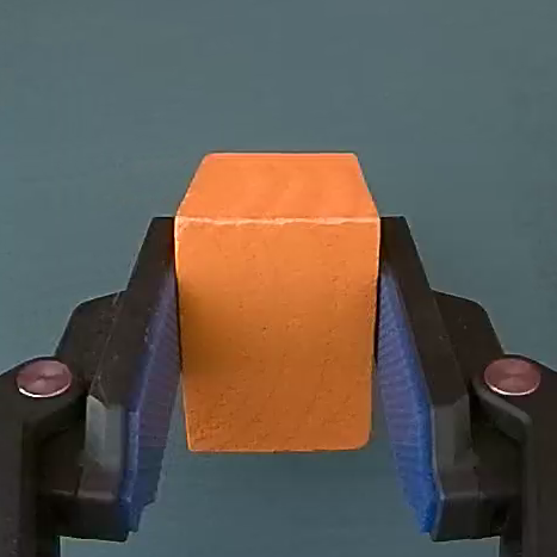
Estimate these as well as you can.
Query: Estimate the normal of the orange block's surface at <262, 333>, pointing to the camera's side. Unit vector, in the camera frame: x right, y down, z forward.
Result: [-0.02, 0.40, -0.92]
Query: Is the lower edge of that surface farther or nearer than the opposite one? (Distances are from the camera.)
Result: Farther.
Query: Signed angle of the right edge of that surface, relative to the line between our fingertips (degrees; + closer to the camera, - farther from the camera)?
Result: 2
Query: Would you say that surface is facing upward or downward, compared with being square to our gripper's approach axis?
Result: Up.
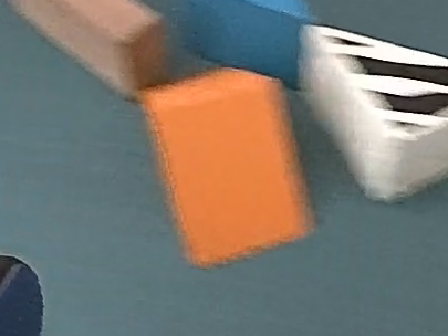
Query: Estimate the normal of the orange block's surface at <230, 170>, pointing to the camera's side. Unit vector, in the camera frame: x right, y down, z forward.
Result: [0.17, 0.22, -0.96]
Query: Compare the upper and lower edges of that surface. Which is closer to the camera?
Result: Upper.
